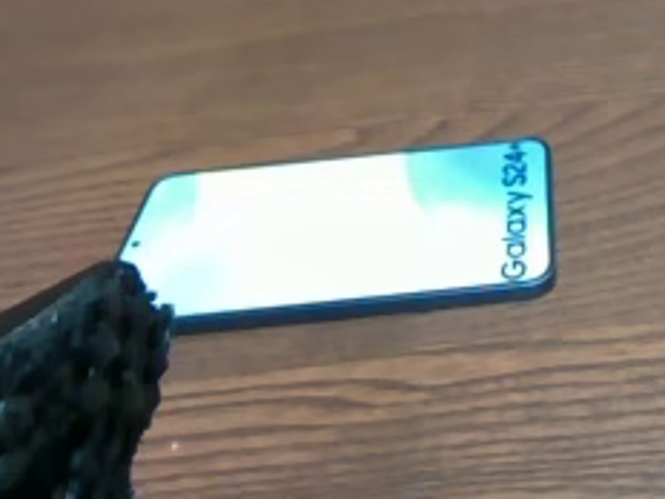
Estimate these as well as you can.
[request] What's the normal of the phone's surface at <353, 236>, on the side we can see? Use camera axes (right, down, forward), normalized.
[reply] x=-0.26, y=-0.69, z=-0.68
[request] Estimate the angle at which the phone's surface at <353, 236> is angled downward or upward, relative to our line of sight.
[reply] Upward by 46°
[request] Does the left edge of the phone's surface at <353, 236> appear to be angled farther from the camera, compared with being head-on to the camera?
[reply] Yes
